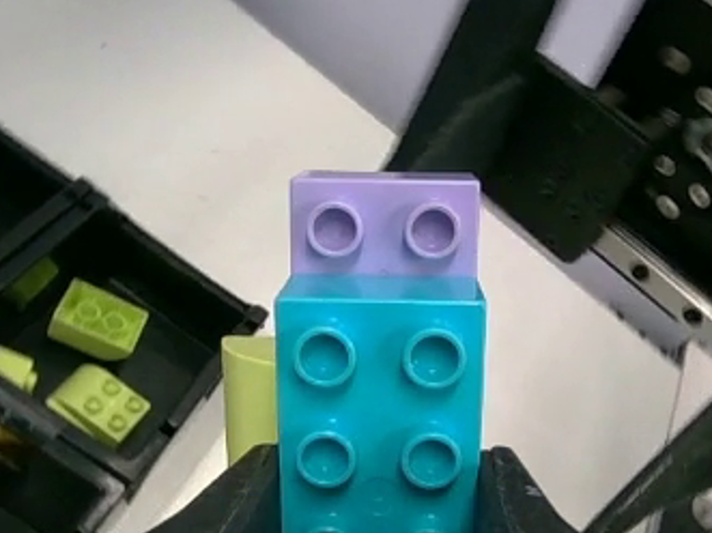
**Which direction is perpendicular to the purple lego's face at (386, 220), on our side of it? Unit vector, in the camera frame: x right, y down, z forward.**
[-0.03, 0.05, -1.00]

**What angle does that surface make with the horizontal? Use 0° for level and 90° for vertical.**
52 deg

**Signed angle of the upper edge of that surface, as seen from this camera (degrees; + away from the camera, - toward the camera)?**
0

